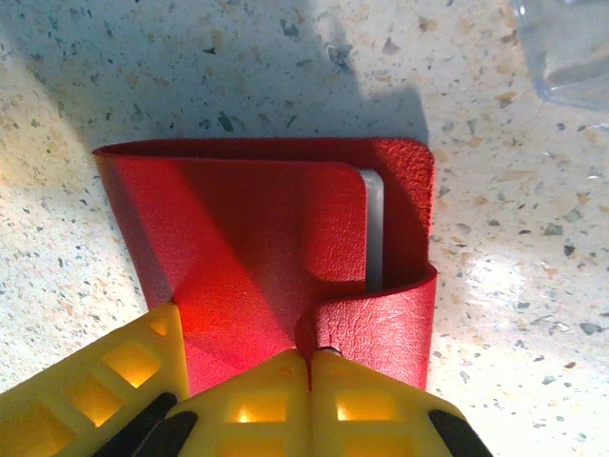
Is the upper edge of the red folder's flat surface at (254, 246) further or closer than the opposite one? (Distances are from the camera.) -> closer
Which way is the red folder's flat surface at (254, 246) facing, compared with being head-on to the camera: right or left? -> left
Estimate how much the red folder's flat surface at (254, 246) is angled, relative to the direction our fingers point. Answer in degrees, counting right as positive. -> -16
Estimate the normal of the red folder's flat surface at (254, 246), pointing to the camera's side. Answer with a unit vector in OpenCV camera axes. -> [-0.28, 0.40, -0.87]
